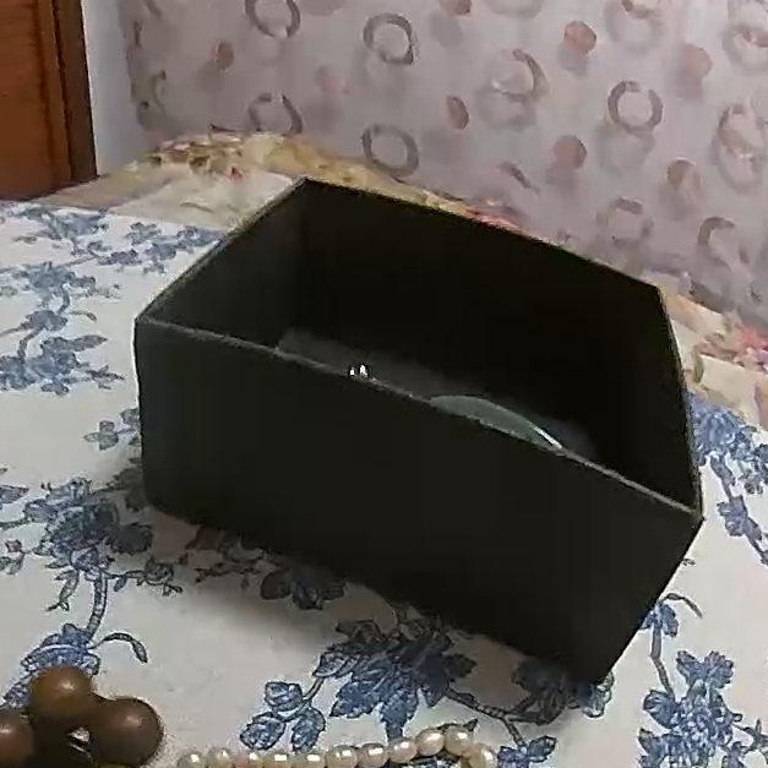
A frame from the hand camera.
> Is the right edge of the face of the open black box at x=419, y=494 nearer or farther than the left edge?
nearer
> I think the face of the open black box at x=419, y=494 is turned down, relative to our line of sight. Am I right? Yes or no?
yes
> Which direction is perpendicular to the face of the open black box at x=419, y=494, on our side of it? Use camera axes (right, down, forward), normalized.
x=-0.25, y=0.48, z=-0.84
